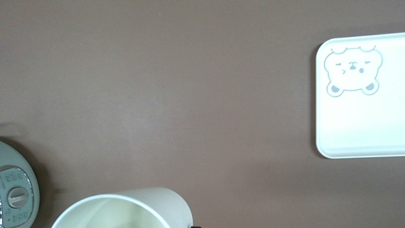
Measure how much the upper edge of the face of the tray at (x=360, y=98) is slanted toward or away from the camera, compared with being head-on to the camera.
Away from the camera by 6°

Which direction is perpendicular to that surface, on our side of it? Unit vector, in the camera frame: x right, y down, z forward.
x=-0.10, y=-0.06, z=-0.99

